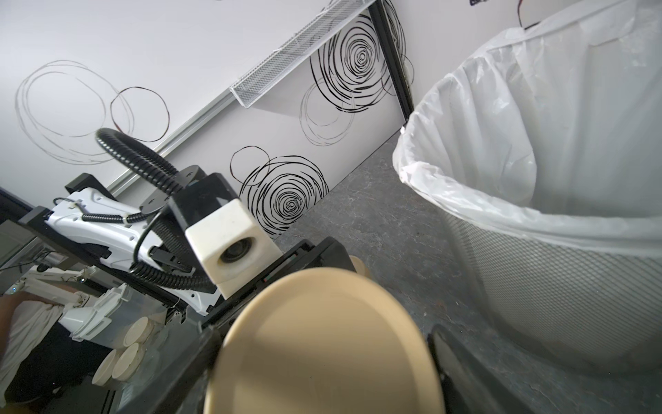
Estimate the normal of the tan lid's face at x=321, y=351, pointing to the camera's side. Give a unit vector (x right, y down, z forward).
(0.02, -0.41, -0.91)

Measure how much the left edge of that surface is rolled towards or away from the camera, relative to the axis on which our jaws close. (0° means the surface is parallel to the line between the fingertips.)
0 deg

